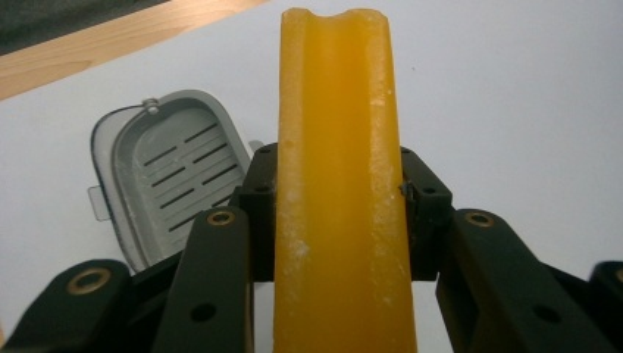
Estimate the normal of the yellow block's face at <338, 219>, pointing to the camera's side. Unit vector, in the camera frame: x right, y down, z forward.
x=0.01, y=-0.31, z=-0.95
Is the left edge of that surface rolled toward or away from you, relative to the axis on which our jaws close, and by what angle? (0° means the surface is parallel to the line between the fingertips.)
1° toward me.
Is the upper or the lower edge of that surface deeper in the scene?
The upper edge.
